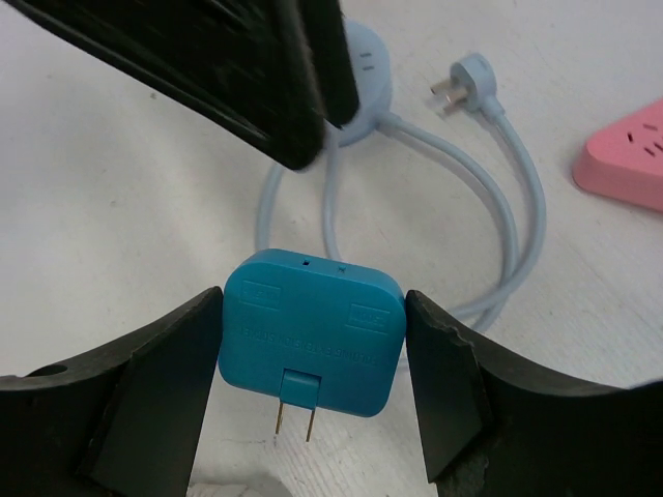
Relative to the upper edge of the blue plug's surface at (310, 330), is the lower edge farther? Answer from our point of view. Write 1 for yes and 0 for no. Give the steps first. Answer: Normal (right, down, forward): x=-0.13, y=0.25, z=-0.96
Result: 1
